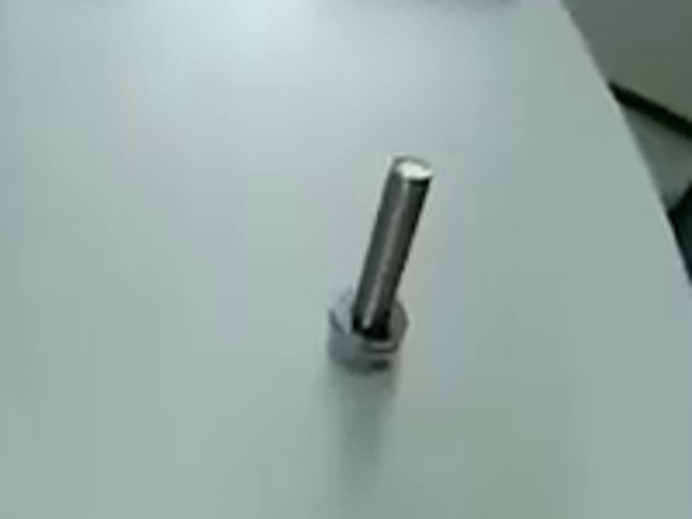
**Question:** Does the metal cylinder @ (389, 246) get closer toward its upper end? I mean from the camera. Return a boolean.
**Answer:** True

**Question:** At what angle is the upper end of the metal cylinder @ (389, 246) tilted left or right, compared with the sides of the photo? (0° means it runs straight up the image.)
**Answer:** Right by 17 degrees.

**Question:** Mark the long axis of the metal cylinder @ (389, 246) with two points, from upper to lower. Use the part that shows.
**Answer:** (414, 159) and (362, 334)

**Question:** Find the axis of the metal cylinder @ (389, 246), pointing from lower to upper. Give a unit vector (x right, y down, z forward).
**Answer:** (0.19, -0.72, -0.67)

